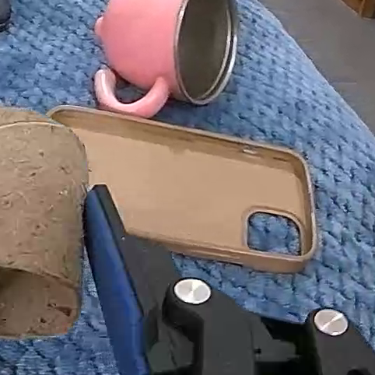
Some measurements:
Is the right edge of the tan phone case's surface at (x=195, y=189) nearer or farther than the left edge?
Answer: Farther
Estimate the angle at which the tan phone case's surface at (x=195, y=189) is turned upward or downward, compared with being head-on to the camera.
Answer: 42 degrees up
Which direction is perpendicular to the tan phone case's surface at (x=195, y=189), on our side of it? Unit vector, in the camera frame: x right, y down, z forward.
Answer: x=0.24, y=-0.65, z=-0.72
